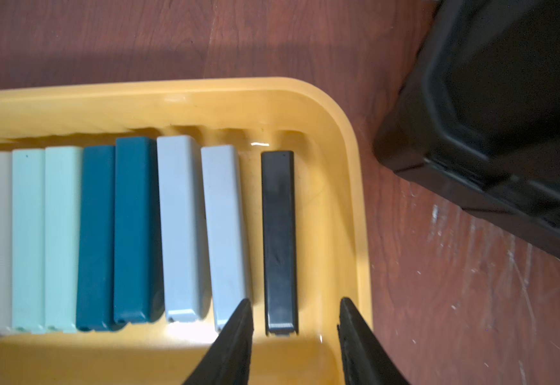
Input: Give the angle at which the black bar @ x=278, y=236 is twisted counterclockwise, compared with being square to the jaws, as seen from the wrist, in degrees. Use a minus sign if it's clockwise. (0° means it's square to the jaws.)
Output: 2
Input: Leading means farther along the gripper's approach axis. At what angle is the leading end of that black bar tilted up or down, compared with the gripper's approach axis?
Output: 62° up
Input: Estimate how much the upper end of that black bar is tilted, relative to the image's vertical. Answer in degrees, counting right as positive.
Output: -1
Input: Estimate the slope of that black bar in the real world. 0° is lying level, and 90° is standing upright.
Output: 2°
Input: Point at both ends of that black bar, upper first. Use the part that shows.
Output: x=277, y=151 and x=280, y=335
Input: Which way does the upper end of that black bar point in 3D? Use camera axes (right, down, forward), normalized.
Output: (-0.02, -1.00, 0.02)
